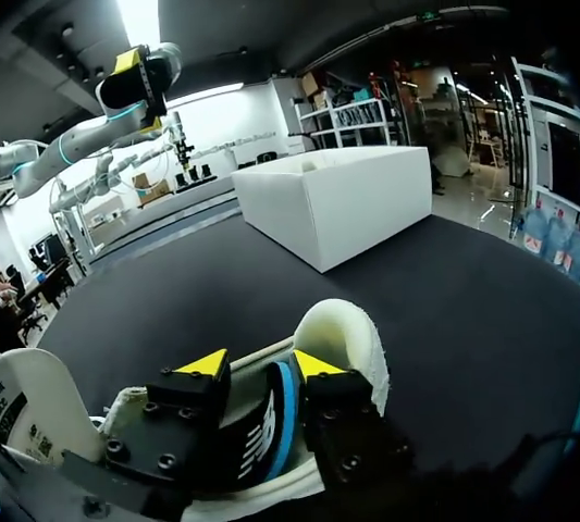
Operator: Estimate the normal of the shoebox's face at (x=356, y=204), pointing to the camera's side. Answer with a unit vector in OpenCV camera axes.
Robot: [0.46, 0.39, -0.80]
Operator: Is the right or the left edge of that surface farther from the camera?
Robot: The right edge
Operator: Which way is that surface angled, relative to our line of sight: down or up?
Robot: Down
